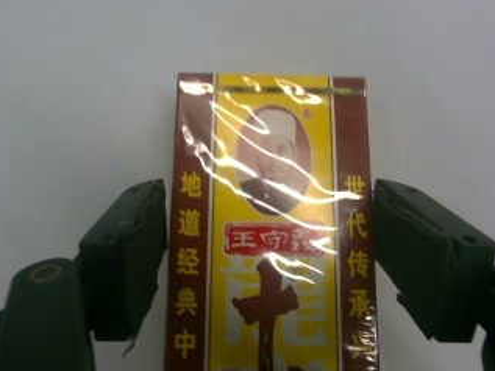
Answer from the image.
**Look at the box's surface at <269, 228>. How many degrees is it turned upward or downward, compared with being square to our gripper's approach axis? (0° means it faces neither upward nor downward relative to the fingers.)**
Upward by 26 deg.

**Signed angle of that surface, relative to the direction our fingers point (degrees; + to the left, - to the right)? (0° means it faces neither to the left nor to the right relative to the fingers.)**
-1

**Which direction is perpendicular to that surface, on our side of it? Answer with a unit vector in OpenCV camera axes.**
(0.05, -0.14, -0.99)

